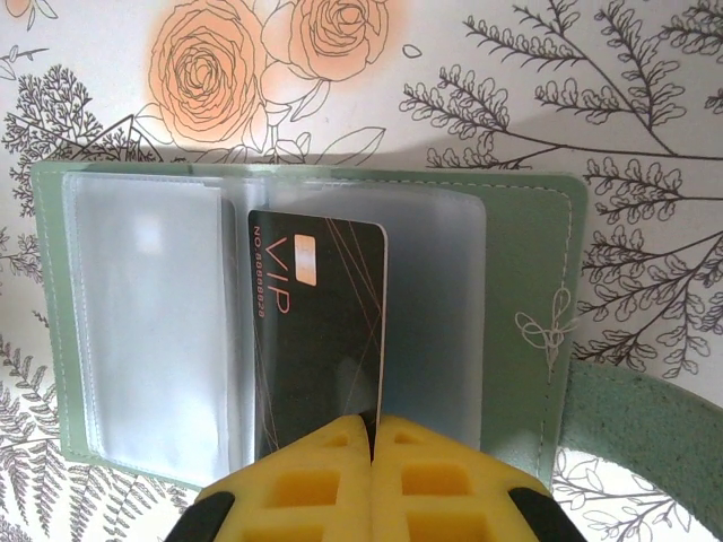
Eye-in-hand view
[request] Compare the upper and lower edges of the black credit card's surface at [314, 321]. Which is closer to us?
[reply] The upper edge.
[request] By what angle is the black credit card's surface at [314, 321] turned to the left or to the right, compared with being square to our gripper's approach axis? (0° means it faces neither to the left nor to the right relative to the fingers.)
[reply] 36° to the left.
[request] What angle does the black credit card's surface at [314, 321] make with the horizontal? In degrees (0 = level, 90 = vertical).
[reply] 14°.
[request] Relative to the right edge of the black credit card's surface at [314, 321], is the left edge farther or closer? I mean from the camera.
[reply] Farther.
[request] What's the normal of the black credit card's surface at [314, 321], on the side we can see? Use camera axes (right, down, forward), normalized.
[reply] [-0.57, 0.12, -0.81]
